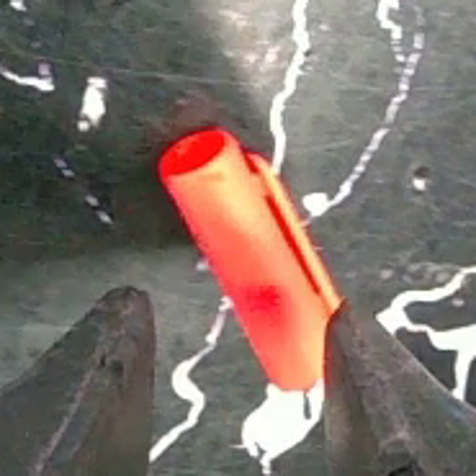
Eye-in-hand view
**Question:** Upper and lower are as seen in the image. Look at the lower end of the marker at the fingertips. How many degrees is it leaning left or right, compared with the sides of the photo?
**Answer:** 26° right.

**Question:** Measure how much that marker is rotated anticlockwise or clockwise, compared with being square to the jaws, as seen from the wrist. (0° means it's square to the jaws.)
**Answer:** 26° anticlockwise.

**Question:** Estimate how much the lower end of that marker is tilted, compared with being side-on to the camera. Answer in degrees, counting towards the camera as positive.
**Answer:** -26

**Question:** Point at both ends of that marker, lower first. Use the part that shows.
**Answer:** (321, 384) and (199, 129)

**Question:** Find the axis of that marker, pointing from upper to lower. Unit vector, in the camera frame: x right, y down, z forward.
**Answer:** (0.40, 0.82, 0.40)

